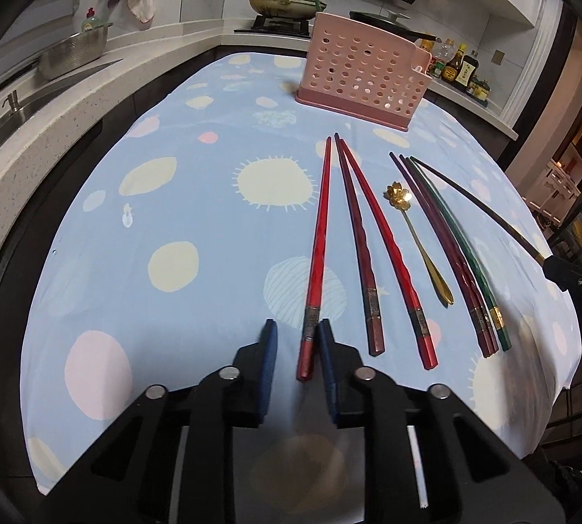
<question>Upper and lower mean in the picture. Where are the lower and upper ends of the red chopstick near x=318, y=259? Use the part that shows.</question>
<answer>x=303, y=381 and x=329, y=136</answer>
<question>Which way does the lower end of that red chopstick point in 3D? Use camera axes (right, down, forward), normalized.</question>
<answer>x=-0.15, y=0.81, z=-0.57</answer>
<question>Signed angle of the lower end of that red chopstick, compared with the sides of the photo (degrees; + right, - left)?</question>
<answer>-6</answer>
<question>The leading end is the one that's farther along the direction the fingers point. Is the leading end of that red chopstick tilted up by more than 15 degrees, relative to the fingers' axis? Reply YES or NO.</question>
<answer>YES</answer>
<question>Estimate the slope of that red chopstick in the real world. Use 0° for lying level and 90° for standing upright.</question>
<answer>0 degrees</answer>
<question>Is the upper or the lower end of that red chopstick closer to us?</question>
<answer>lower</answer>
